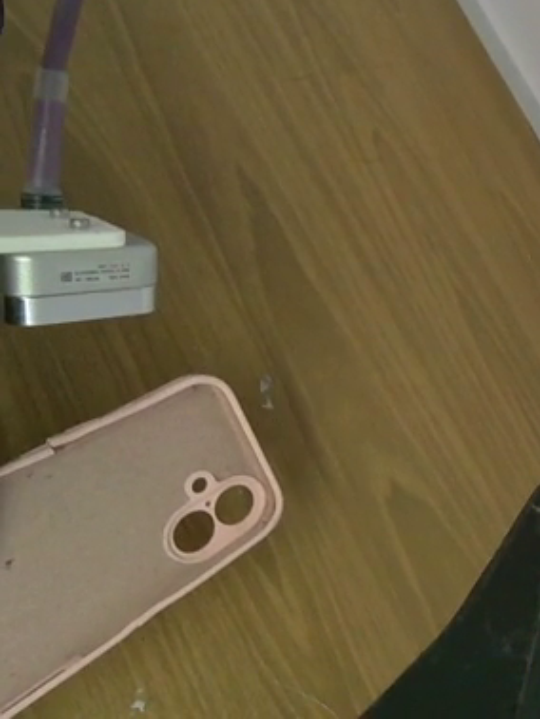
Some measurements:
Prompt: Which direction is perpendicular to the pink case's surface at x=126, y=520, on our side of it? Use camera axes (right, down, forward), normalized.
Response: [0.19, -0.15, -0.97]

